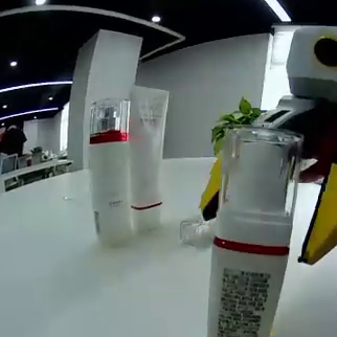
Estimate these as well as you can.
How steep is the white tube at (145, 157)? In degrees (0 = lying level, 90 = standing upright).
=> 88°.
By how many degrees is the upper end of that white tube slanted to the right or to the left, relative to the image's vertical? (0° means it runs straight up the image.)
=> 1° right.
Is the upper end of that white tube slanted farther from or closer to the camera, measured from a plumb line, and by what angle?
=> 2° farther.
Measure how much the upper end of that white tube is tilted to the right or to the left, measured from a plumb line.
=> 0°.
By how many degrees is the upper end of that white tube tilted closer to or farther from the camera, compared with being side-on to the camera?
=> 2° closer.
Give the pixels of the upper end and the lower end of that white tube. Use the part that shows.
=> (150, 85) and (147, 229)
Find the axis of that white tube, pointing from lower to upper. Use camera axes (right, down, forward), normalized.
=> x=0.01, y=-1.00, z=-0.09
